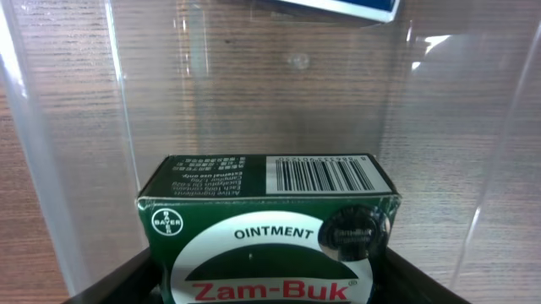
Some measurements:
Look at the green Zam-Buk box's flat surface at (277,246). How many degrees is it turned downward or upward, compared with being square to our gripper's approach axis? 5 deg up.
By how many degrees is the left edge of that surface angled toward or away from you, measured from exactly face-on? 2 deg toward.
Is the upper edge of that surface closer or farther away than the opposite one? Closer.
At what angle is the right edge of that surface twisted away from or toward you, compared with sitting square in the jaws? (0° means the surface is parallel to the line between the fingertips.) 0 deg.
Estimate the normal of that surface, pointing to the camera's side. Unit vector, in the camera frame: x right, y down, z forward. [0.00, 0.36, -0.93]
